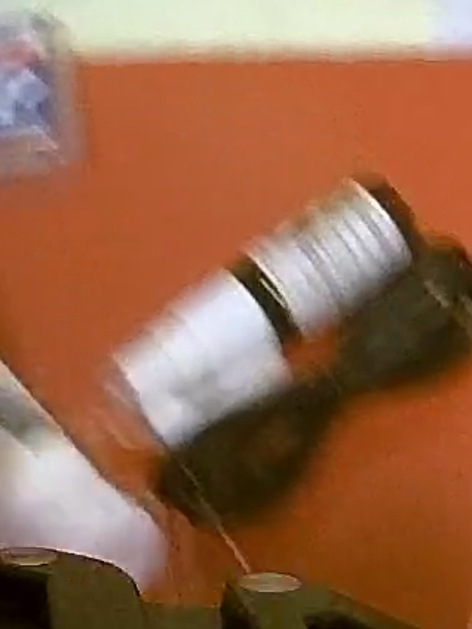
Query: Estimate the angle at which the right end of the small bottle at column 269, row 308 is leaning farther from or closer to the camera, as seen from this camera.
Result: Farther by 13 degrees.
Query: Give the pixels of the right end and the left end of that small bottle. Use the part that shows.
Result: column 397, row 194 and column 138, row 417
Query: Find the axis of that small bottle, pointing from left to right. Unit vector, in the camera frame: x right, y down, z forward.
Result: (0.76, -0.62, 0.19)
